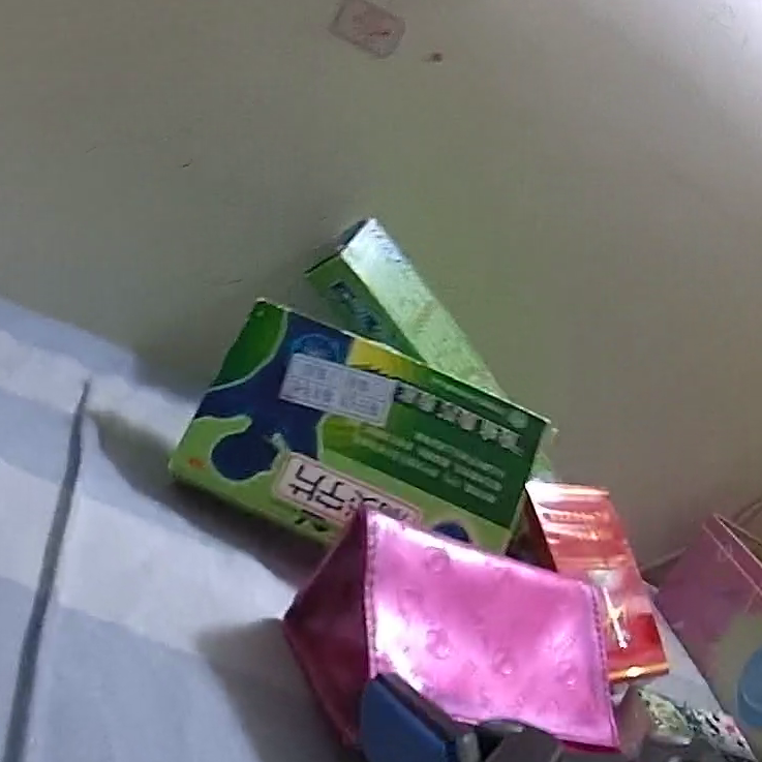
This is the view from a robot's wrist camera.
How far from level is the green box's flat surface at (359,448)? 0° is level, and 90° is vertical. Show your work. Normal (right, down, forward): x=-0.02, y=-0.18, z=-0.98
Up: x=0.47, y=-0.86, z=-0.23
Result: 69 degrees
